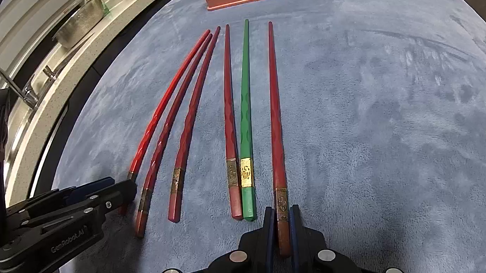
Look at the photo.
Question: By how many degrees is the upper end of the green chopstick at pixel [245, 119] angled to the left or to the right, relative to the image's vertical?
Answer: Left by 1°

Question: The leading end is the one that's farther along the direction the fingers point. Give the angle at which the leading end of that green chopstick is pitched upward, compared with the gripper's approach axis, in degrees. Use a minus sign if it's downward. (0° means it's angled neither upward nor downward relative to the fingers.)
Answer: 47

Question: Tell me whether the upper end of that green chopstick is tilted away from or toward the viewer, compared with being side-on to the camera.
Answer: Away

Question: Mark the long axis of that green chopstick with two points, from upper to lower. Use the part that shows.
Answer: [247, 19] and [250, 220]

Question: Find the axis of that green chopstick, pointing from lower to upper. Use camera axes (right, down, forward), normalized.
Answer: x=-0.02, y=-0.82, z=0.57

